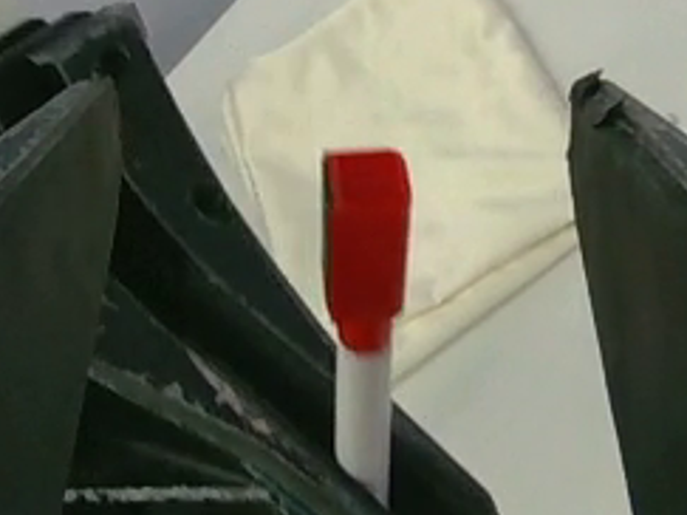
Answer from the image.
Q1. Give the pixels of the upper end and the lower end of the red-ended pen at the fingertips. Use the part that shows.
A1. (x=366, y=151) and (x=363, y=502)

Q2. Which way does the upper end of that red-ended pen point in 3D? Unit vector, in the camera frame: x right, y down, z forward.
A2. x=-0.01, y=-0.70, z=-0.71

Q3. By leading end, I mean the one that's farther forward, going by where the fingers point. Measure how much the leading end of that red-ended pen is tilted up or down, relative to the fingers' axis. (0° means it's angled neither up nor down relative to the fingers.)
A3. 70° up

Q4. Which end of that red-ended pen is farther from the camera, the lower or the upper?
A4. lower

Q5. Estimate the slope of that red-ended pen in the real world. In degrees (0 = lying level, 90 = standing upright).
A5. 59°

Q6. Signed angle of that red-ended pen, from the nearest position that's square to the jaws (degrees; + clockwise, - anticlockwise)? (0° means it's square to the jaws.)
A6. 0

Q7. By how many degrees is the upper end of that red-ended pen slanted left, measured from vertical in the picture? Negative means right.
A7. 0

